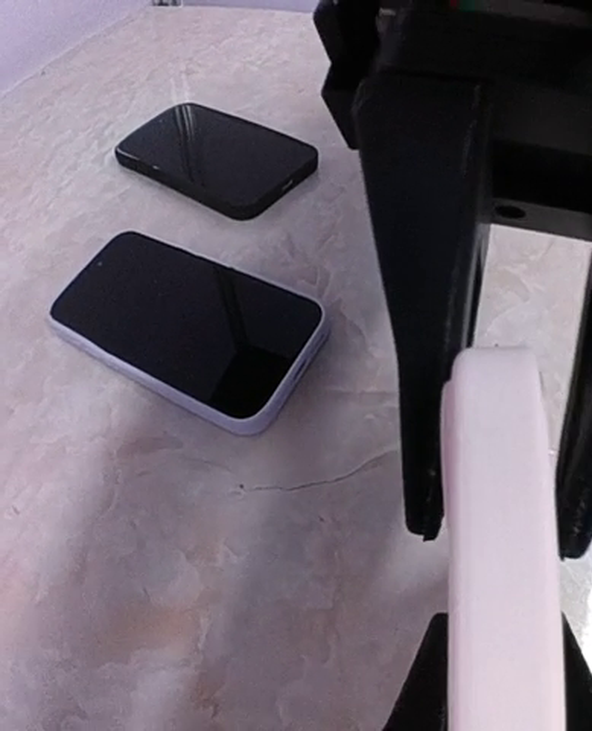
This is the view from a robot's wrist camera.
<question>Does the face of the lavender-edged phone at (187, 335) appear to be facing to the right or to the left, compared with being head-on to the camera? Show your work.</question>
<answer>Normal (right, down, forward): x=-0.13, y=-0.55, z=-0.83
Result: Left</answer>
